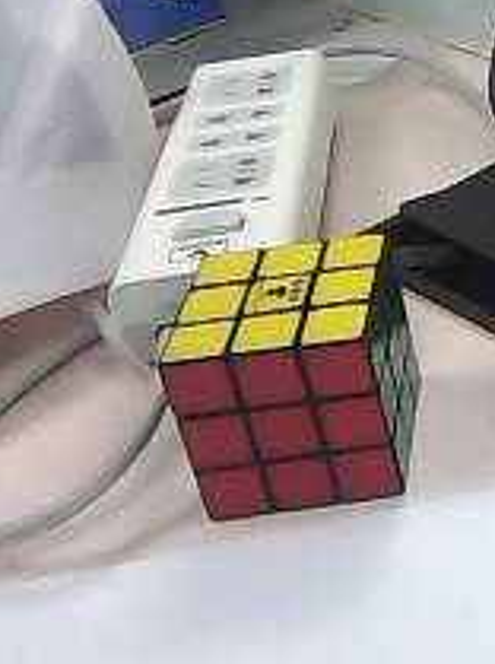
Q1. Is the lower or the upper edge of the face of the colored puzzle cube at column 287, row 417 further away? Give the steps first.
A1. Normal (right, down, forward): x=-0.19, y=0.56, z=-0.81
Result: Lower

